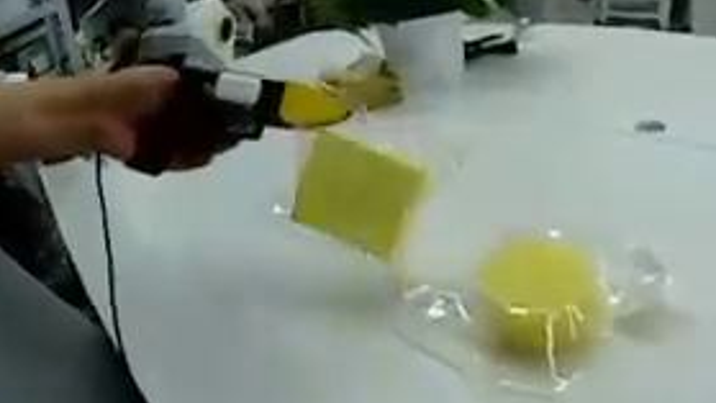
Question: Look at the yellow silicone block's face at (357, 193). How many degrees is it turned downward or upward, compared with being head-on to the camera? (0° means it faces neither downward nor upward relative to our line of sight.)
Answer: 11° down

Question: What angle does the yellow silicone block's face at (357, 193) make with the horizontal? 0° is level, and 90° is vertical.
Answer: 74°

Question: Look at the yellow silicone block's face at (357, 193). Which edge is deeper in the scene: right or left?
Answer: left

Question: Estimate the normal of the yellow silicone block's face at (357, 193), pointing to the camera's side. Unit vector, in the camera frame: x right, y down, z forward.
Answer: x=-0.19, y=0.20, z=-0.96

